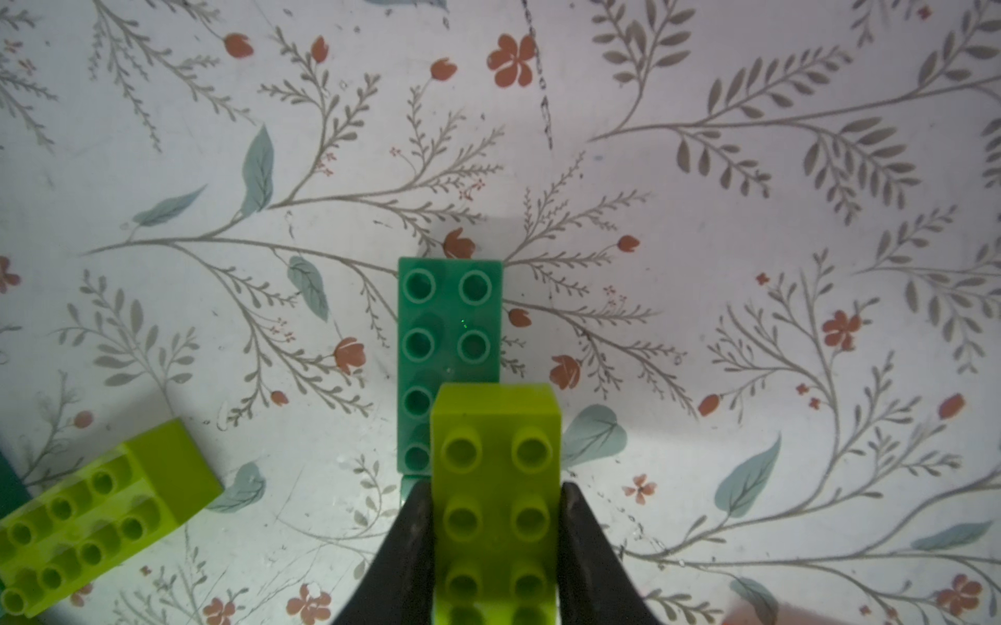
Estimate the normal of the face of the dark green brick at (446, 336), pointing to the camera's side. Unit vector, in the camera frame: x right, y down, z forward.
[0.00, 0.09, -1.00]

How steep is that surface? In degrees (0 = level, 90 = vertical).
1°

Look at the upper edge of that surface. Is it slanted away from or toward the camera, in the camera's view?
Toward

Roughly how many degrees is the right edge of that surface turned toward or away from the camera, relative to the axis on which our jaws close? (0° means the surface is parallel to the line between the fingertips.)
0°

